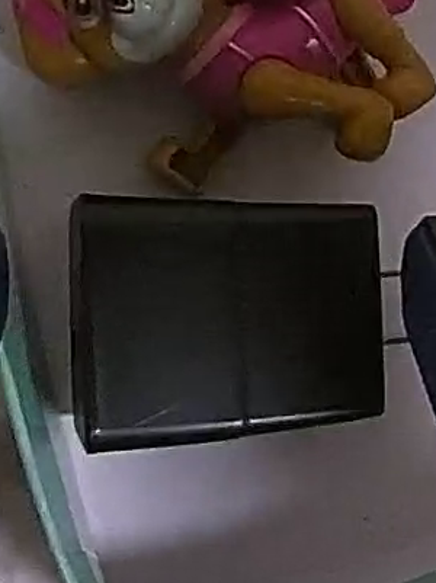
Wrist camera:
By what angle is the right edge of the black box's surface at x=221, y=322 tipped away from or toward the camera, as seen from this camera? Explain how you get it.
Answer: Normal (right, down, forward): [0.20, -0.03, -0.98]
Result: 12 deg away from the camera
